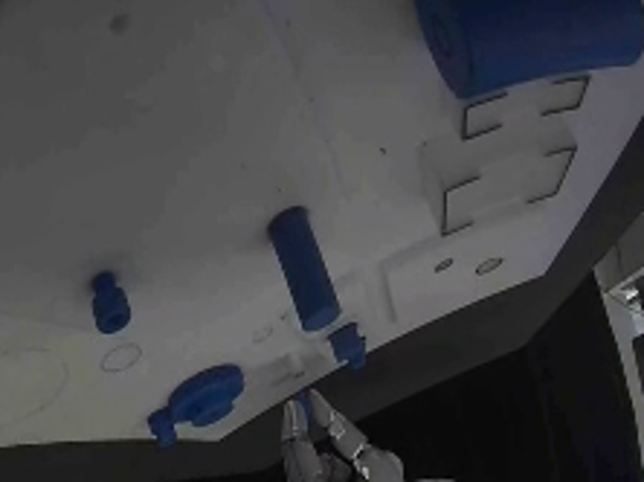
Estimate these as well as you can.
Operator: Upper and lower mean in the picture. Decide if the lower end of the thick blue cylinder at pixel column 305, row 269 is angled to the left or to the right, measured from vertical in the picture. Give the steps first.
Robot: Ends: lower column 325, row 327; upper column 283, row 211
Result: to the right
